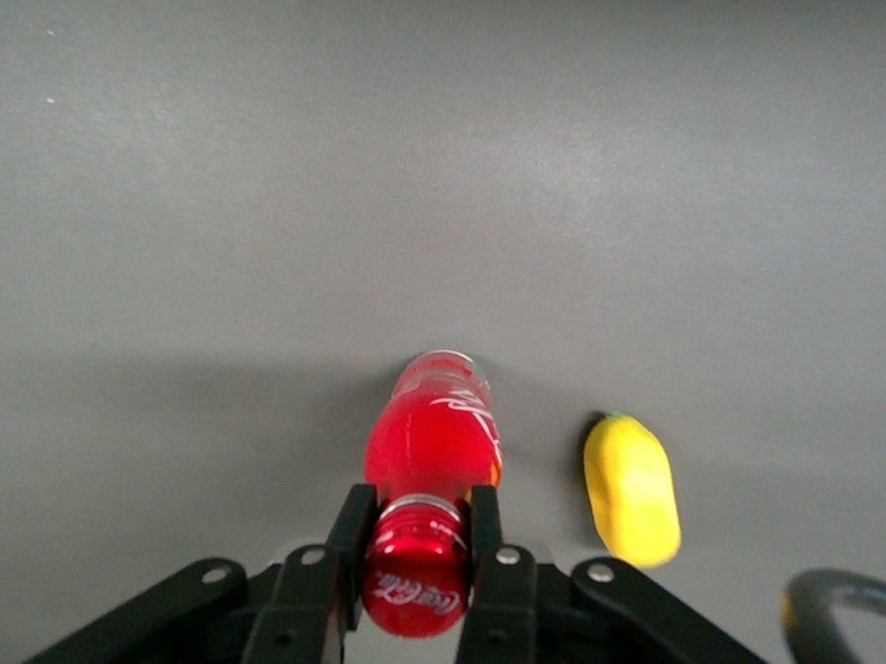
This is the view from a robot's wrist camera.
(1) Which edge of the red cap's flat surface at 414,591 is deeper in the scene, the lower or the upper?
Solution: lower
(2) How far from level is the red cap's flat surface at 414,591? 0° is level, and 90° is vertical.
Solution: 3 degrees
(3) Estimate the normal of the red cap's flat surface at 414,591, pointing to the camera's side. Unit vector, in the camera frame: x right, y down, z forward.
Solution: x=0.02, y=0.09, z=-1.00
